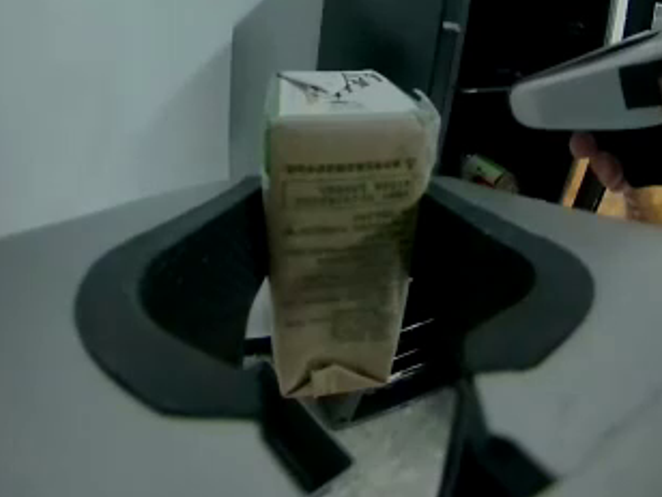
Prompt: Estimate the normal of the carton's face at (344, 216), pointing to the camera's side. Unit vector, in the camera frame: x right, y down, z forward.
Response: [0.04, 0.68, -0.73]

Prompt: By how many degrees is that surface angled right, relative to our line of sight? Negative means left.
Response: 6

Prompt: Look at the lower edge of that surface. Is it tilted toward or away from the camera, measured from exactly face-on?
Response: Away.

